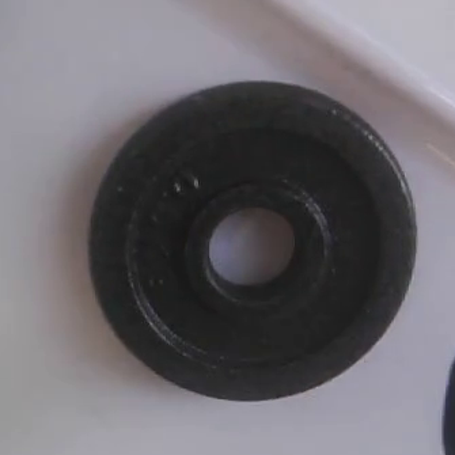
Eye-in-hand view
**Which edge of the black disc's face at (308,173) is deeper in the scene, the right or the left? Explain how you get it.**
Normal (right, down, forward): x=0.07, y=0.17, z=-0.98
Result: Right.

